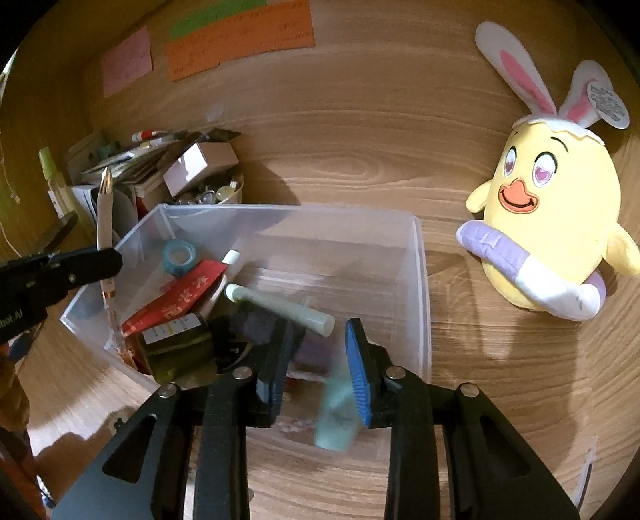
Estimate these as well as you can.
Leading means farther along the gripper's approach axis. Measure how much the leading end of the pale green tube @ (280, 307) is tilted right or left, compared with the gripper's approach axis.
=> 56° left.
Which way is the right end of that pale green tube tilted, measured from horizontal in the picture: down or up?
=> Down.
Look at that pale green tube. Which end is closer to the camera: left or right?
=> The right end.
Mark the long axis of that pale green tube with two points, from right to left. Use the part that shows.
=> (334, 326) and (226, 286)
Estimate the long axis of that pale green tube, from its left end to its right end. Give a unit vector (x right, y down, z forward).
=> x=0.84, y=0.17, z=-0.52
